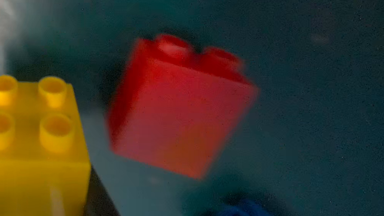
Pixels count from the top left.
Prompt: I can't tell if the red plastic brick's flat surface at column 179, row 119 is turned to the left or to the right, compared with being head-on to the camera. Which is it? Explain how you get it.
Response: Normal (right, down, forward): x=0.37, y=0.57, z=-0.73
Result: Right

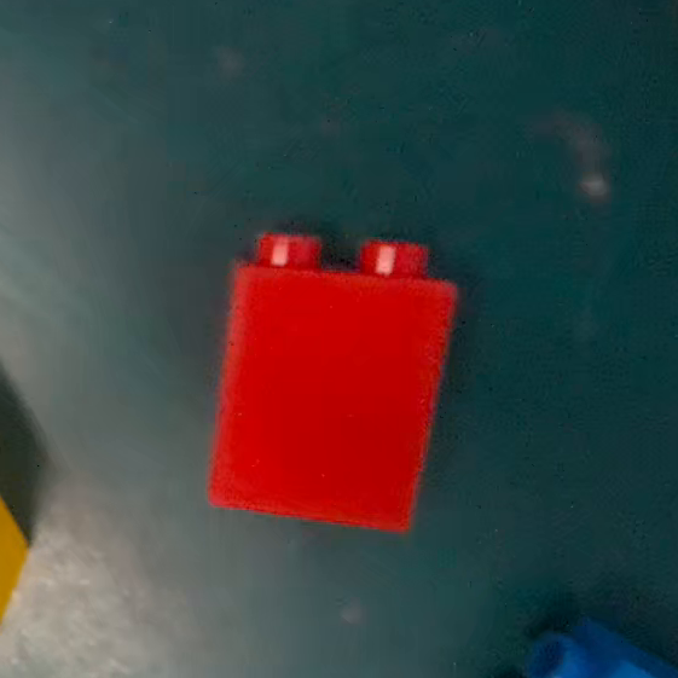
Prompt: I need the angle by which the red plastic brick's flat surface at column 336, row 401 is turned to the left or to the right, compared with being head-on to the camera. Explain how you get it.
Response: Normal (right, down, forward): x=0.20, y=0.15, z=-0.97
Result: 12 deg right

